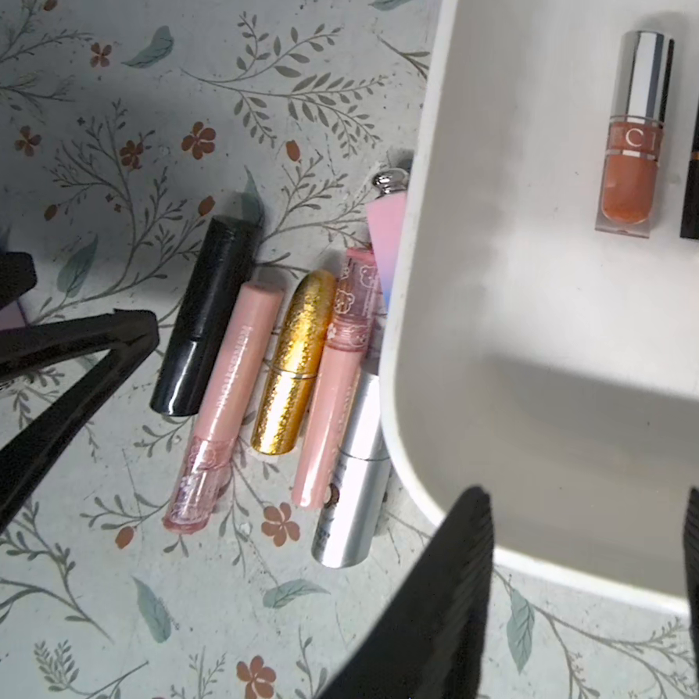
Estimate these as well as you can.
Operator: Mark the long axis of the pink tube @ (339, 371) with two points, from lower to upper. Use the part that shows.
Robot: (306, 508) and (368, 250)
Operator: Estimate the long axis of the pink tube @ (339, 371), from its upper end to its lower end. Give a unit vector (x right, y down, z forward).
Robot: [-0.19, 0.95, 0.24]
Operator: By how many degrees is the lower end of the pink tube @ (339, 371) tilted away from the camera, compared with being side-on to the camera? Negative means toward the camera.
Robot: 16
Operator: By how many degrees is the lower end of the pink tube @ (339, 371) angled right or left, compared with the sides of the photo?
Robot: 14° left.
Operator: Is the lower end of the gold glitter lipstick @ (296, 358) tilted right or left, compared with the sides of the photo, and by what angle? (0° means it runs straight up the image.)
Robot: 15° left.
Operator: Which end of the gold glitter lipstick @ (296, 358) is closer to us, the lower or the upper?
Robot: Upper.
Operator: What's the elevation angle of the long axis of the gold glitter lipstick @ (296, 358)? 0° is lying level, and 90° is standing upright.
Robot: 1°.
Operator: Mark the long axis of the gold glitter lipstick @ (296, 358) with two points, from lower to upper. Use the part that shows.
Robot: (270, 455) and (320, 269)
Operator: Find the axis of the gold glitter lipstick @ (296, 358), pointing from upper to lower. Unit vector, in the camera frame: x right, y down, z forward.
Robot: [-0.21, 0.93, 0.31]
